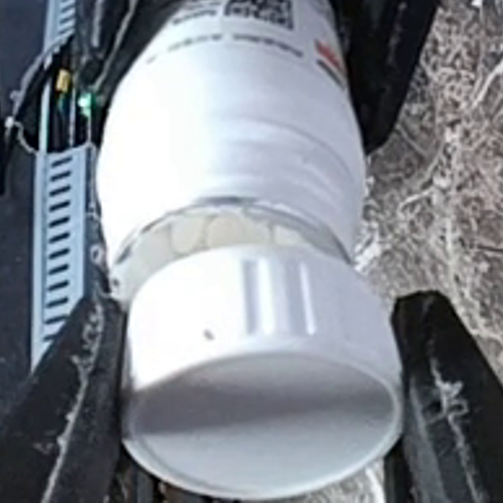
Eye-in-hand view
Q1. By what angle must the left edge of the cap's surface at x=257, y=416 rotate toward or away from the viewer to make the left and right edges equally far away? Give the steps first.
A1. Normal (right, down, forward): (0.05, 0.71, -0.70)
Result: Turn it away from the viewer by 5°

